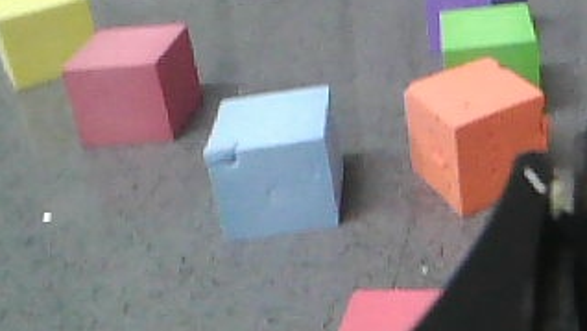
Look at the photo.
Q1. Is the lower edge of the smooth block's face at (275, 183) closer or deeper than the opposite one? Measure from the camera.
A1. Deeper.

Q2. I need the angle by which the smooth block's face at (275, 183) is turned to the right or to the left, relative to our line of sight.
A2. 4° to the left.

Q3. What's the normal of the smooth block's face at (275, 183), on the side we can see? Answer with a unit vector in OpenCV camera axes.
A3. (-0.05, 0.57, -0.82)

